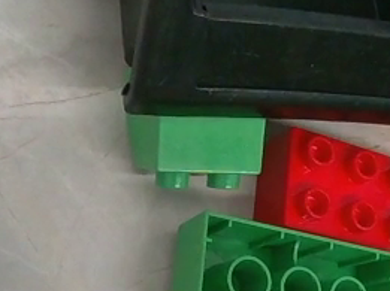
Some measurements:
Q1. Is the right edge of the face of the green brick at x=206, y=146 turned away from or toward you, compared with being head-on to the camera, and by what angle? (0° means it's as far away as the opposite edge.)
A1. Away from me by 24°

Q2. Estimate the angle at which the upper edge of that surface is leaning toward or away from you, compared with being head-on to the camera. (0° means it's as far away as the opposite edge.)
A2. Toward me by 4°

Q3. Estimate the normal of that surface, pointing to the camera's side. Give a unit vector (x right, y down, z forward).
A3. (0.39, 0.06, -0.92)

